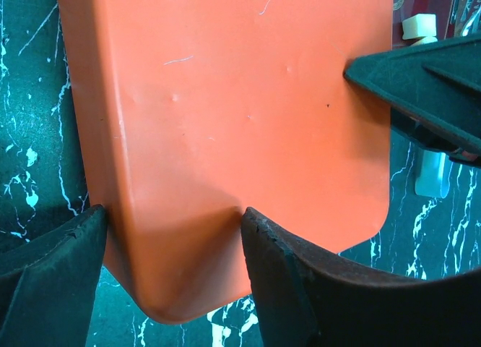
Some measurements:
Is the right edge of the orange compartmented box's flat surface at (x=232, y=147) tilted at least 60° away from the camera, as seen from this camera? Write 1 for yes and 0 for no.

0

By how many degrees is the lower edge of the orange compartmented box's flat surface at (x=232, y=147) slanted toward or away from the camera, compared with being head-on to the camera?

0°

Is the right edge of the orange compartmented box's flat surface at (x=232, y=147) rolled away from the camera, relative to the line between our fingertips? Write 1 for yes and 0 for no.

1

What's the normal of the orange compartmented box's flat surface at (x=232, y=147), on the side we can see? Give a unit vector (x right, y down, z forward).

[0.63, 0.07, -0.78]

